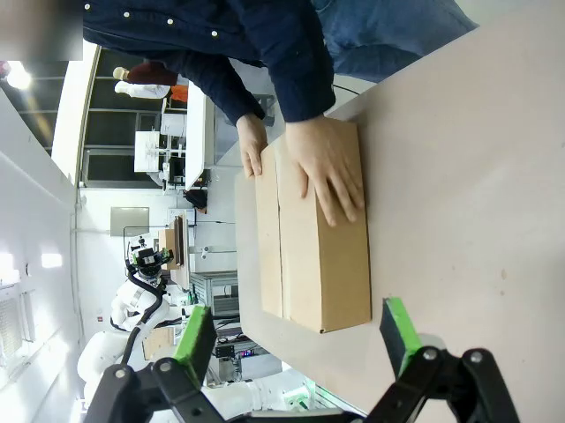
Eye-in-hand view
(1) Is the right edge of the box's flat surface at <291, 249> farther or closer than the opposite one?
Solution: closer
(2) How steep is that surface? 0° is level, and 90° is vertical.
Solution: 0°
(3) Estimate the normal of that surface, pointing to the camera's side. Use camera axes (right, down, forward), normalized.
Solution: x=-0.89, y=0.00, z=-0.45
